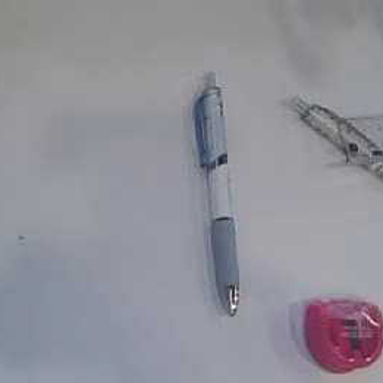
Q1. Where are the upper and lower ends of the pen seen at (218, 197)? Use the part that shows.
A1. (203, 75) and (233, 315)

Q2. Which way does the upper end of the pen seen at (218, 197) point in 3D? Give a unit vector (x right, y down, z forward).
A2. x=-0.13, y=-0.91, z=0.41

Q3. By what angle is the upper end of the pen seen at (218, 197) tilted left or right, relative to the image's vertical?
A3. 7 deg left

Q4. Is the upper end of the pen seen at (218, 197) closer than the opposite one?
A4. no

